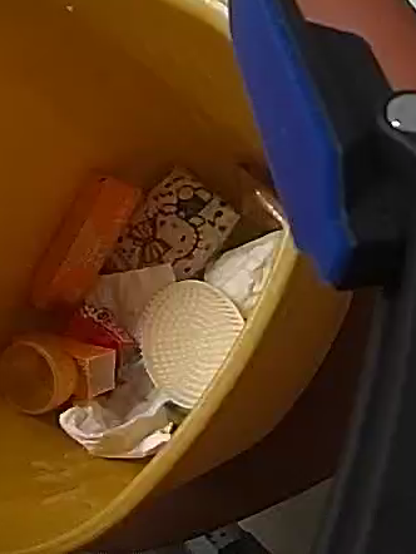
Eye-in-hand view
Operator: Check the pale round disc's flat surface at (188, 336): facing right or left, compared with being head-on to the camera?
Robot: left
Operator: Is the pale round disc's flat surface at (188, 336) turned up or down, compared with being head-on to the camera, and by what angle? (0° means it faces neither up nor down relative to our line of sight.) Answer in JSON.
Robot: {"direction": "up", "degrees": 5}
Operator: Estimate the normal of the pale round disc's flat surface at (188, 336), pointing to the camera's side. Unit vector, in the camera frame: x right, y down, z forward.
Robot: [-0.47, -0.14, -0.87]
